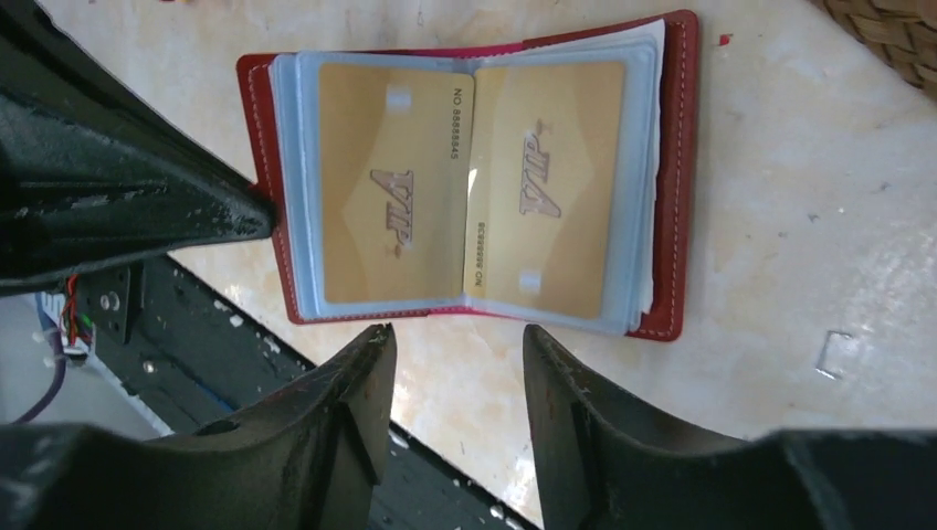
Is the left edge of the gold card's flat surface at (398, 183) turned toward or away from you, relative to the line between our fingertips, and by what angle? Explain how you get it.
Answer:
Normal (right, down, forward): x=0.30, y=0.27, z=-0.92
Line between the fingertips: x=1.00, y=0.01, z=0.01
Result: Toward by 17°.
